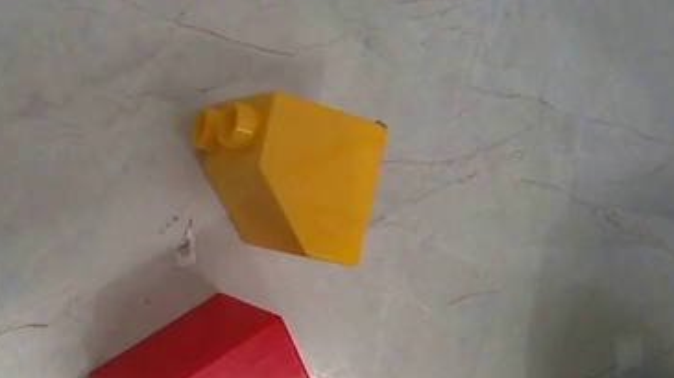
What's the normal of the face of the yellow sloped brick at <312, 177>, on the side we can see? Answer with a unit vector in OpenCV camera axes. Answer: (0.52, 0.04, -0.85)
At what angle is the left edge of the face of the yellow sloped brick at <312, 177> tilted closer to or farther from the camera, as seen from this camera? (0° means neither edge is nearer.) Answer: Closer to the camera by 29°
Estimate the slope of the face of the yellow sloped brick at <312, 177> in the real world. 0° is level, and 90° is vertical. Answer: 1°
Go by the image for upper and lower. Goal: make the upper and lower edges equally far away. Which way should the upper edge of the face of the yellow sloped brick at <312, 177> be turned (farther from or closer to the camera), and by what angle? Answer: Turn it farther from the camera by 1°
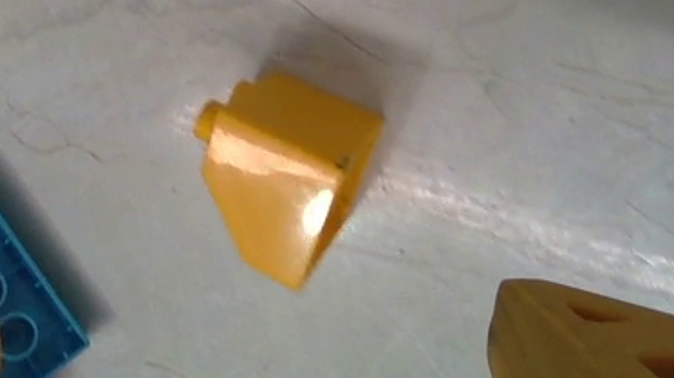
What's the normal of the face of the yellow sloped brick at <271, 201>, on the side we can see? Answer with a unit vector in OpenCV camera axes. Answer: (-0.30, 0.41, -0.86)
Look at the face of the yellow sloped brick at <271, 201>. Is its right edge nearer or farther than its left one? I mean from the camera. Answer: Nearer
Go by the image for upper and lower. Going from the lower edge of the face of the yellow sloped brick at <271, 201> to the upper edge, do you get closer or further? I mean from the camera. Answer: Closer
